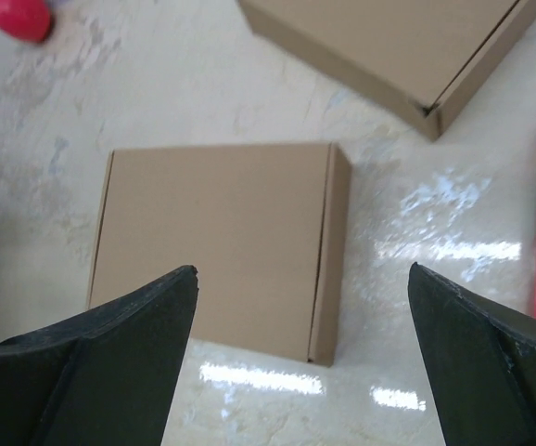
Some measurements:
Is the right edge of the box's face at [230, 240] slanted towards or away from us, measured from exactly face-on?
towards us

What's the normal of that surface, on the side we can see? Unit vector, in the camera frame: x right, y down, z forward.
(-0.44, -0.17, -0.88)

